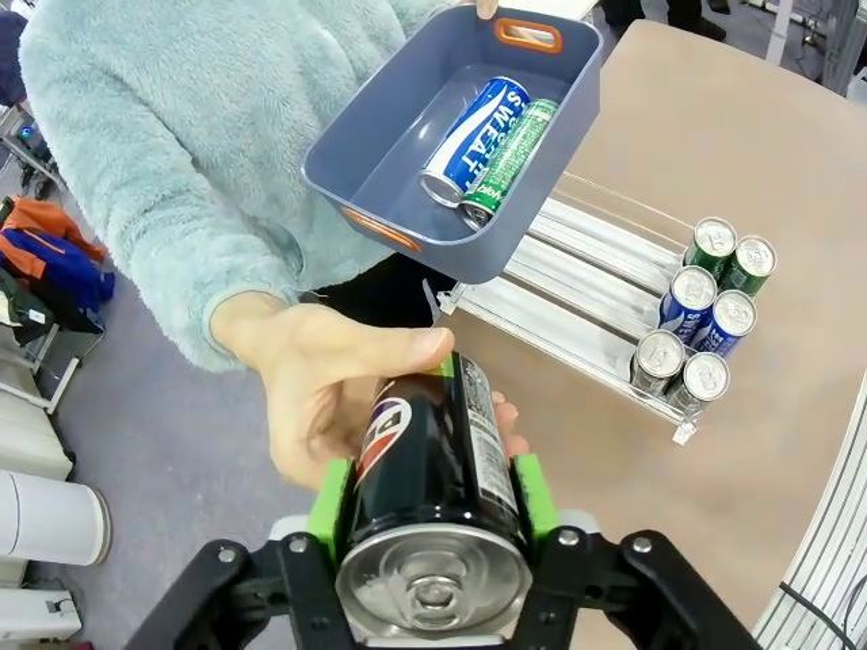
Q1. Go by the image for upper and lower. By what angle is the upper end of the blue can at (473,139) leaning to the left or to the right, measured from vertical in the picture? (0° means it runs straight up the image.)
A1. Right by 35 degrees.

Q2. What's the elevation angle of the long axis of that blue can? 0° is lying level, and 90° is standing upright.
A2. 1 degree.

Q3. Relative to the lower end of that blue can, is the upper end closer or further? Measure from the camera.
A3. Further.

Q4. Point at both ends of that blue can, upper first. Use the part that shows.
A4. (514,81) and (432,198)

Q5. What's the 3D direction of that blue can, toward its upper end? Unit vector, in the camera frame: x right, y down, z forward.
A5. x=0.52, y=-0.84, z=0.15

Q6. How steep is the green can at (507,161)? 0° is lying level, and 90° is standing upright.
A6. 2 degrees.

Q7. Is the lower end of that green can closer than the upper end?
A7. Yes.

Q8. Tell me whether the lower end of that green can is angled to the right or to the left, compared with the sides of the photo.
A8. Left.

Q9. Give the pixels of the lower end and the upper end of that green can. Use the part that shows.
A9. (466,224) and (549,99)

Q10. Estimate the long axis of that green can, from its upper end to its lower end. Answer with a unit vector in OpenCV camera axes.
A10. x=-0.52, y=0.83, z=-0.21

